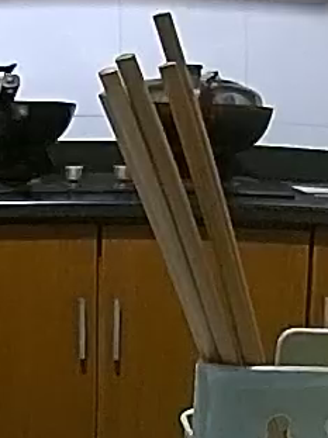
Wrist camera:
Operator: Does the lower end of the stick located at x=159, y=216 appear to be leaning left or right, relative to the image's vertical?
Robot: Right.
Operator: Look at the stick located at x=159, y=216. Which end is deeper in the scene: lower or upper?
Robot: Lower.
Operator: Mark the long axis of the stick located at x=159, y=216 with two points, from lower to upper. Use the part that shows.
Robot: x=211, y=364 and x=102, y=71
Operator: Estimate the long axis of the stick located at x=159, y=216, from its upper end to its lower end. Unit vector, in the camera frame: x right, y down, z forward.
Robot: x=0.31, y=0.87, z=0.37
